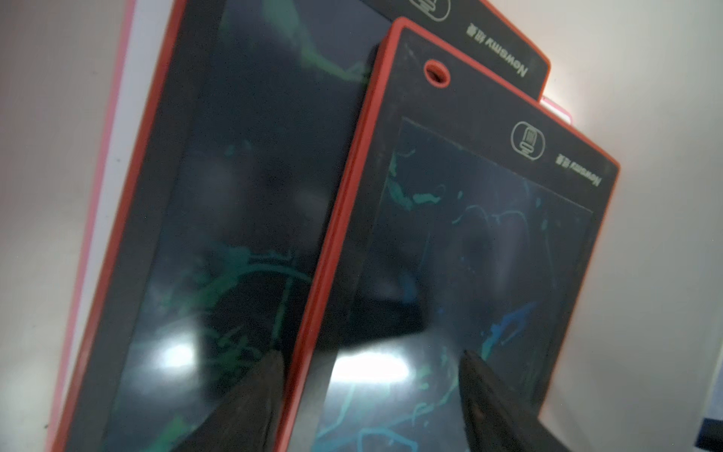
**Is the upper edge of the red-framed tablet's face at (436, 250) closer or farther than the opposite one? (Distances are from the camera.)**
Closer

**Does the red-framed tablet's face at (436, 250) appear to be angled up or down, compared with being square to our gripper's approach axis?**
Up

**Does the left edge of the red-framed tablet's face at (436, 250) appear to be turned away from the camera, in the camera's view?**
No

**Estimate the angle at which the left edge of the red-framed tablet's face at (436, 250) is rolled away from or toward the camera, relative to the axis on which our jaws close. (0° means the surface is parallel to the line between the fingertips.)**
21 degrees toward the camera

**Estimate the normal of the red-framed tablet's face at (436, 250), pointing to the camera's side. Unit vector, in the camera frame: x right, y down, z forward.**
(0.35, 0.16, -0.92)

